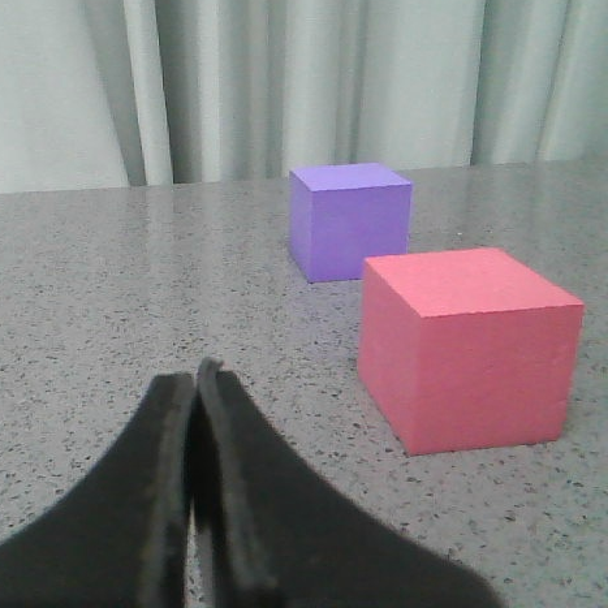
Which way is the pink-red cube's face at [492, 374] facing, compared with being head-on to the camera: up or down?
Down.
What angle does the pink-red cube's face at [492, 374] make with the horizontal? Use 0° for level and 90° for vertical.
90 degrees.
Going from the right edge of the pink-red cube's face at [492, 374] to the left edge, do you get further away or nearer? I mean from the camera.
Nearer.
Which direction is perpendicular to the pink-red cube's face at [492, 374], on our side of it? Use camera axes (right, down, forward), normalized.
x=0.22, y=0.42, z=-0.88
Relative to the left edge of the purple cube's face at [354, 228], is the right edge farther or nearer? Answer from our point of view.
Farther.
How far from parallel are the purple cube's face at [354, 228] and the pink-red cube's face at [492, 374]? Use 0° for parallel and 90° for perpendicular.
0 degrees.
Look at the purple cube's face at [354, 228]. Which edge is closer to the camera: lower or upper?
Upper.
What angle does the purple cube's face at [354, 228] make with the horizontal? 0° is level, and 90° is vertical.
90 degrees.
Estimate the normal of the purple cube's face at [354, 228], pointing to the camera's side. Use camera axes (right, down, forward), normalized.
x=0.22, y=0.42, z=-0.88
